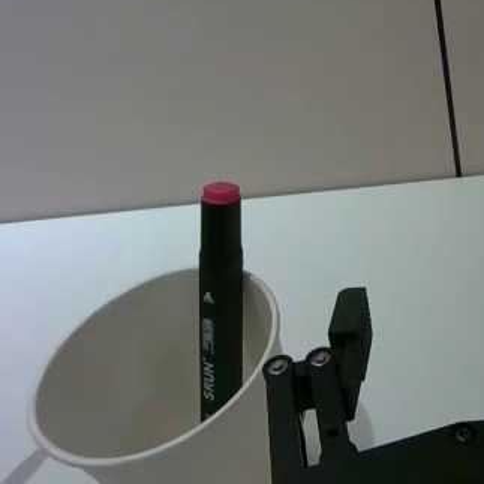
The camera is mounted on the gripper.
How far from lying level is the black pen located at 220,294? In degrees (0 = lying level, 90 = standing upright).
69 deg
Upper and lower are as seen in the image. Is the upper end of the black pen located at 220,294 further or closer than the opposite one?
closer
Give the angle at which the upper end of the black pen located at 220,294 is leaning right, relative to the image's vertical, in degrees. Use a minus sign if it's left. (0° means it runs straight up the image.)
0
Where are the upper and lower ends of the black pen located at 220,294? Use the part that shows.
221,181 and 220,417
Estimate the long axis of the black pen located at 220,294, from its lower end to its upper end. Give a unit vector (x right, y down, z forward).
(-0.01, -0.86, -0.51)
